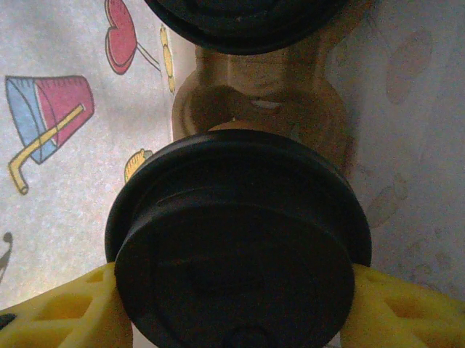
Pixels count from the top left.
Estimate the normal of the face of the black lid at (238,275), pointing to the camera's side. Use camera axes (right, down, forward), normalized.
(-0.03, 0.39, -0.92)
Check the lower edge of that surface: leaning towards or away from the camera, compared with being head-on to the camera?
away from the camera
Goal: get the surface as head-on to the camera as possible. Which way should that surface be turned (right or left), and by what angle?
turn it right by 1°
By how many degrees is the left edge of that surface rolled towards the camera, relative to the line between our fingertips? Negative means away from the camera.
-1
